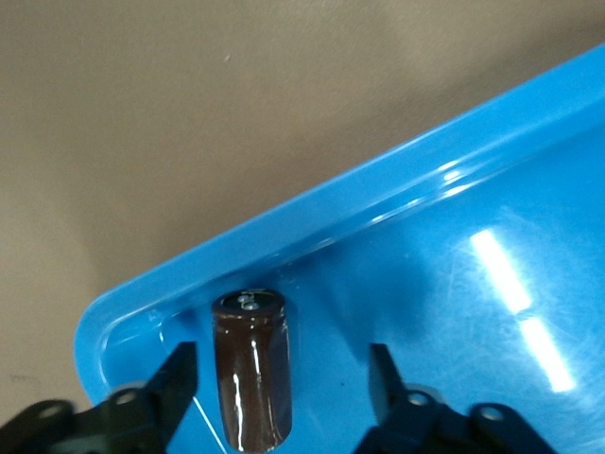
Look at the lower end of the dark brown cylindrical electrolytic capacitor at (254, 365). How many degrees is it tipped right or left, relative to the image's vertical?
3 deg right
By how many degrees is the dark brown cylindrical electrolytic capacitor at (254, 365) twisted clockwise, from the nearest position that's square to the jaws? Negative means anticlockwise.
0
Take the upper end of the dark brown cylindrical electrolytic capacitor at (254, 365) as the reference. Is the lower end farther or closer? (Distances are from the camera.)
farther
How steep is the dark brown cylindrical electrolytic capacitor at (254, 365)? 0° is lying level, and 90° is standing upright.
2 deg
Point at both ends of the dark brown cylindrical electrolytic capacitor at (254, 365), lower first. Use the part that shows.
(258, 452) and (250, 289)
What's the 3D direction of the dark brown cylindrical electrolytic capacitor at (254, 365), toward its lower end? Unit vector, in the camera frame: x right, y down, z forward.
(0.02, 0.99, 0.15)
